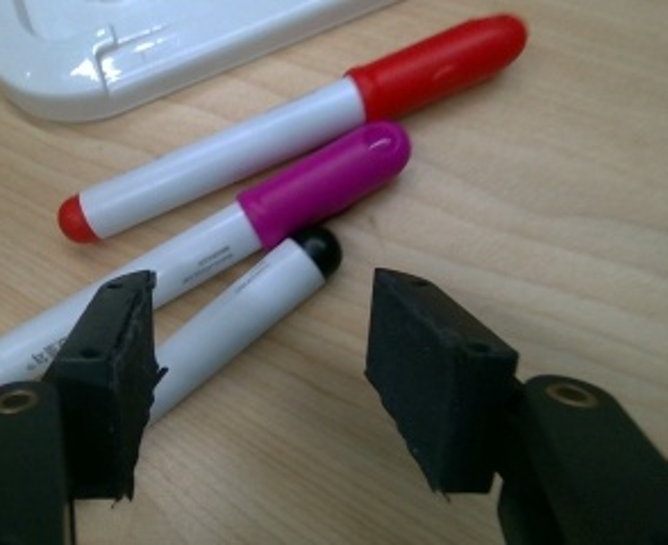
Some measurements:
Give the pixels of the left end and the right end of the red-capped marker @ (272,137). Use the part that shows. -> (61,228) and (525,29)
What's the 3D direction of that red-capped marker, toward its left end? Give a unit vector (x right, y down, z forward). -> x=-0.92, y=0.37, z=-0.09
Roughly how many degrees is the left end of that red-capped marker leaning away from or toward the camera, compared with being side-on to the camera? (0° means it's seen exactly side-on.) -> 5 degrees toward the camera
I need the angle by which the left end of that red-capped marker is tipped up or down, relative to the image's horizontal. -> 23 degrees down
